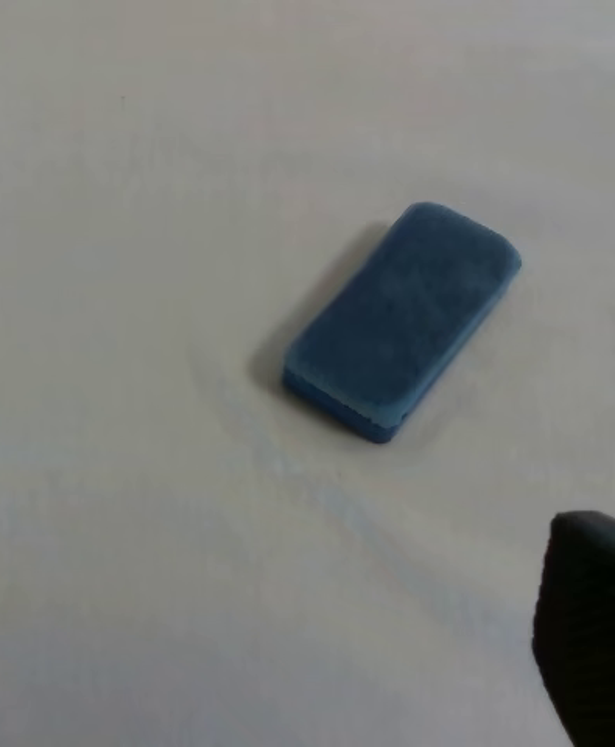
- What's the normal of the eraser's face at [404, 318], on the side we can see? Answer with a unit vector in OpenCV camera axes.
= x=0.13, y=-0.50, z=-0.86
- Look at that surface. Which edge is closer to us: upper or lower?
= lower
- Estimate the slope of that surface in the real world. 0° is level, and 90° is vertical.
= 3 degrees
